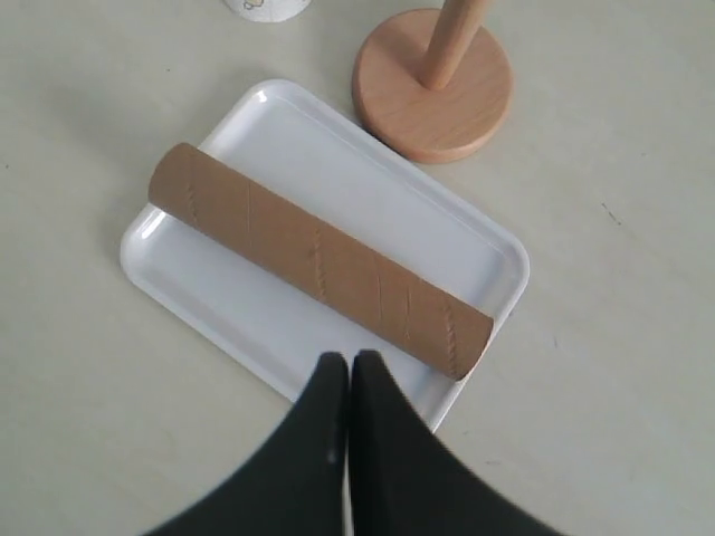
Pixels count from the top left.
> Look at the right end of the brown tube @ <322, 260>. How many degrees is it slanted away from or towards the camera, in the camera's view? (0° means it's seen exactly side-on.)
Towards by 4°.
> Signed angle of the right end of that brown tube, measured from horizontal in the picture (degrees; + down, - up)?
30
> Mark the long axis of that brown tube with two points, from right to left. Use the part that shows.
<481, 353> and <157, 165>
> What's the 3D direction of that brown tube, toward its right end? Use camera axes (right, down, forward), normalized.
[0.86, 0.50, 0.00]
